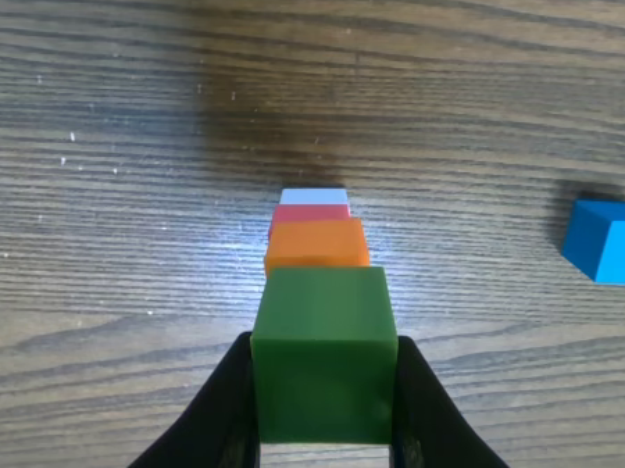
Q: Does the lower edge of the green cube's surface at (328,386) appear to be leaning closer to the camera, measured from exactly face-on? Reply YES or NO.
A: NO
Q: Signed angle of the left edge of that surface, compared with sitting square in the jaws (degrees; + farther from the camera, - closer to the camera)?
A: -1
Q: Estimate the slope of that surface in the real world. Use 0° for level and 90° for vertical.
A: 5°
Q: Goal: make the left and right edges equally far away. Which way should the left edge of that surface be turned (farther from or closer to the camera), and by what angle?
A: 0°
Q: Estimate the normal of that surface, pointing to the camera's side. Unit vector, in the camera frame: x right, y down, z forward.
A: (-0.03, 0.25, -0.97)
